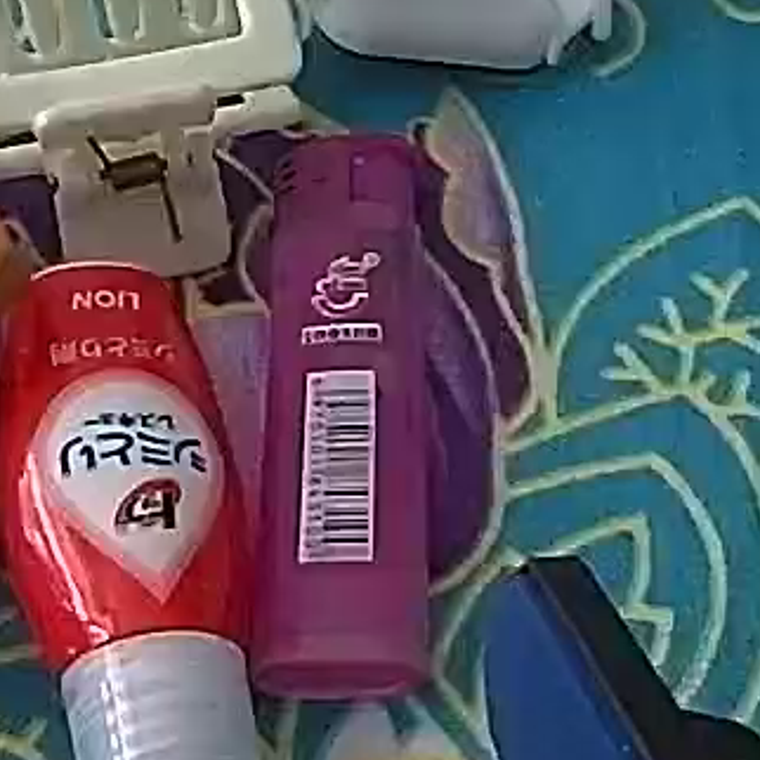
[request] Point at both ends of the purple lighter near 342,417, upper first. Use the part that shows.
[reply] 341,135 and 335,698
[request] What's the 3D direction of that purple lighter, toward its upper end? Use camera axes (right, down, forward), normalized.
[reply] x=-0.01, y=-0.81, z=0.59
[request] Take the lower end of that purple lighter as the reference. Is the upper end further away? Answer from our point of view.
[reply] yes
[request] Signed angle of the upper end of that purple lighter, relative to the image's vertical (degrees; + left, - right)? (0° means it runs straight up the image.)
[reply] -1
